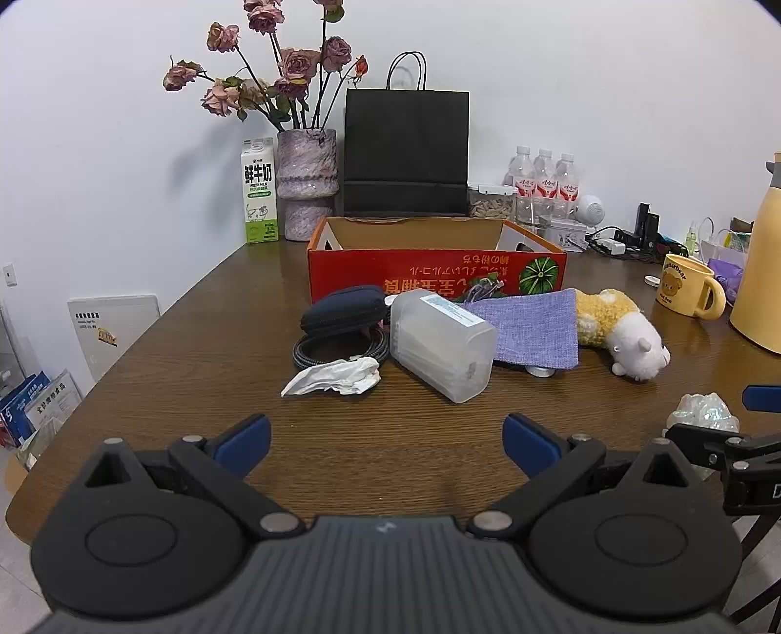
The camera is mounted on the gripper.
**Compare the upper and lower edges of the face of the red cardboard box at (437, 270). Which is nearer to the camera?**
The upper edge

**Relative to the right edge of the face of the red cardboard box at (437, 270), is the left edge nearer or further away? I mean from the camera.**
Nearer

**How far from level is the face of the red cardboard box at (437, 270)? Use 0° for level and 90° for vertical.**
88°

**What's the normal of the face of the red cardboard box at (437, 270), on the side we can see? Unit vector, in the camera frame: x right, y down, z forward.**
[0.09, 0.46, -0.88]

